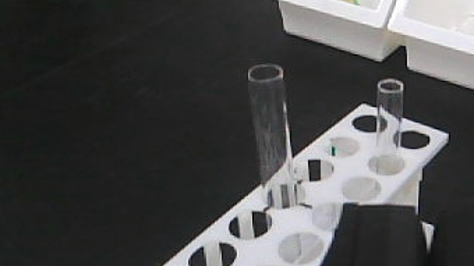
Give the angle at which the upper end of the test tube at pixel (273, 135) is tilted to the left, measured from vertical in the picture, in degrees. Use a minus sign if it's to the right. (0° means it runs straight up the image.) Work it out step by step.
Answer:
Ends: upper (264, 64); lower (281, 208)
Result: 7
